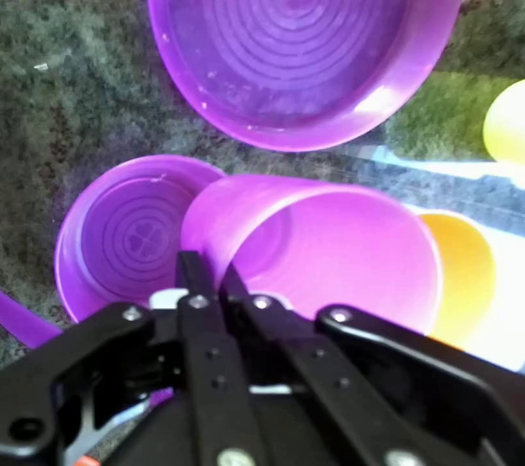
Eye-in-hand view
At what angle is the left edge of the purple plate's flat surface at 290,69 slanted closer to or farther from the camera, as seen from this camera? closer to the camera by 28°
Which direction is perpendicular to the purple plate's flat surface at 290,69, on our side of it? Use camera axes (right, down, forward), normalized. [0.42, 0.29, -0.86]
